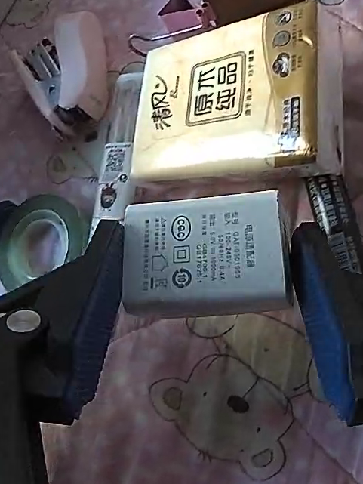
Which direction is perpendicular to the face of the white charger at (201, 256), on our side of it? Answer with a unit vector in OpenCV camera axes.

[-0.31, -0.22, -0.93]

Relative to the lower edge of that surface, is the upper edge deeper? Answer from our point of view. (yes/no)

yes

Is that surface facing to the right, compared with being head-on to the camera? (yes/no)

no

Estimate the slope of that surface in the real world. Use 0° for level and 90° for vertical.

5 degrees

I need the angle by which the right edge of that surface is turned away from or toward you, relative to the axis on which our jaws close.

15 degrees toward

